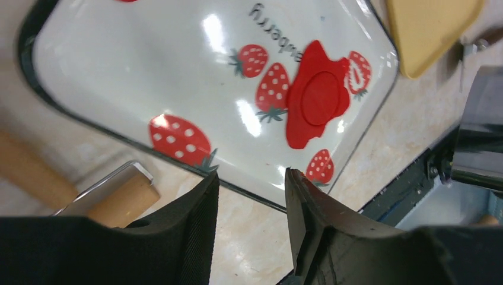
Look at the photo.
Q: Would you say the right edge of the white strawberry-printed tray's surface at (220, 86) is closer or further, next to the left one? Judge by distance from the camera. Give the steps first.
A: Normal (right, down, forward): (0.48, 0.30, -0.82)
Result: Further
